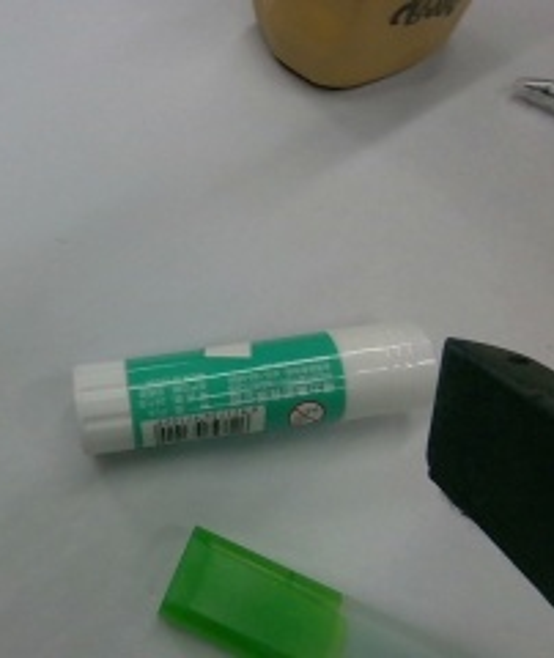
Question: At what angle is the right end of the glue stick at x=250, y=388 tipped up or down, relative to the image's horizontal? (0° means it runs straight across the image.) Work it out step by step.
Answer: Ends: right x=436, y=357; left x=77, y=417
Result: up by 9 degrees

